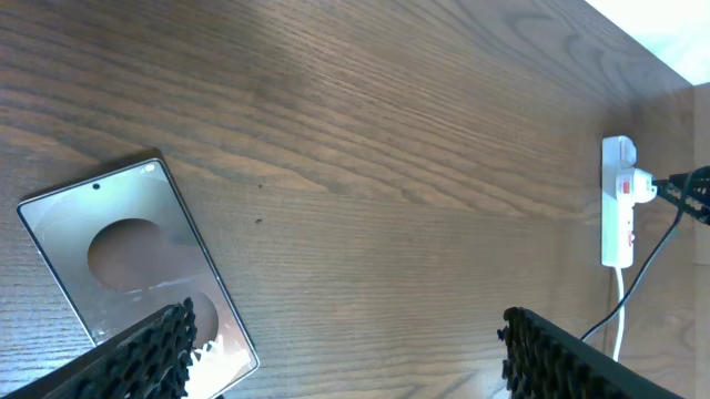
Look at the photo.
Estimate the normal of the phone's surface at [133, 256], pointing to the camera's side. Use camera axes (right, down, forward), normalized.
[0.52, -0.03, -0.85]
